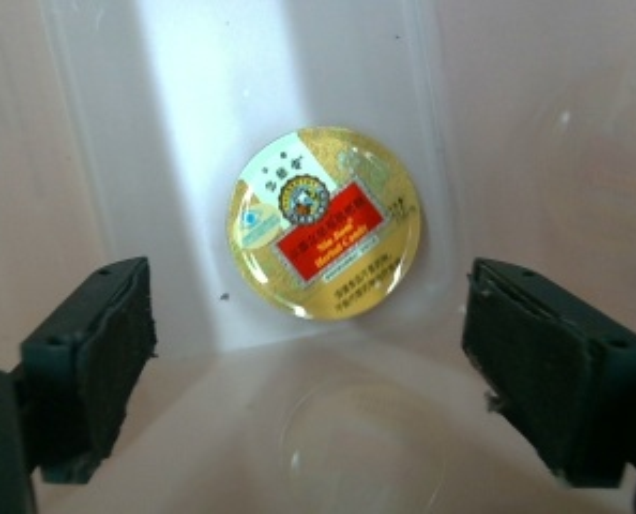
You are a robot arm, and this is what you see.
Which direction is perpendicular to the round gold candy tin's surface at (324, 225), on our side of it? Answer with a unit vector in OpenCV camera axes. x=0.09, y=0.11, z=-0.99
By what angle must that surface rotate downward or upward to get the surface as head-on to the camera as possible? turn it 2 degrees up
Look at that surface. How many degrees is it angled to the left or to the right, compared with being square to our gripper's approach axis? 1 degree left
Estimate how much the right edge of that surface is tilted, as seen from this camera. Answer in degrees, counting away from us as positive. 6
